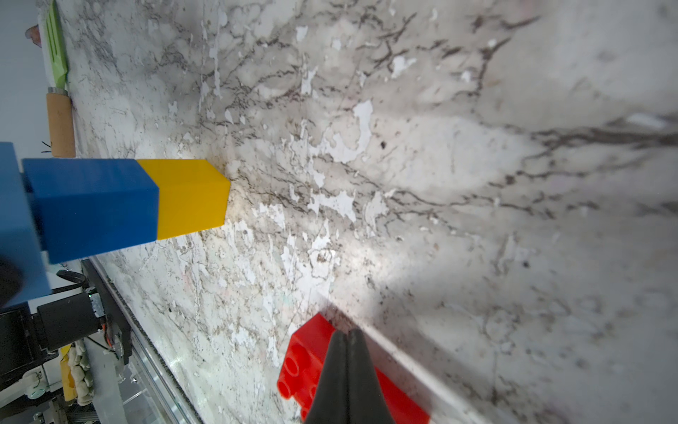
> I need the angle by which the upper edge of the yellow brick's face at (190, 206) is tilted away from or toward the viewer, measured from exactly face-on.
29° toward
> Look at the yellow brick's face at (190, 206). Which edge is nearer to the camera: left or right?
Left
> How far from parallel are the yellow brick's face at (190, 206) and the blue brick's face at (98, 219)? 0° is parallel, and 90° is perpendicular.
5°
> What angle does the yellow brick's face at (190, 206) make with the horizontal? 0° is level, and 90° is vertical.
90°
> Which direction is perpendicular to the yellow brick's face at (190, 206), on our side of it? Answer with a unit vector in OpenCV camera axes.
(0.77, 0.45, -0.45)
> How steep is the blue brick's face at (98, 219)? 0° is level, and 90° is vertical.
85°
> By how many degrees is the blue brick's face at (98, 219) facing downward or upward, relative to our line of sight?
28° down
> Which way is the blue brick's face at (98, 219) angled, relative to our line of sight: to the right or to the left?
Right
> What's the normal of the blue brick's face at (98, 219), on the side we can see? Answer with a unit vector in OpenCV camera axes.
(0.82, 0.44, -0.37)
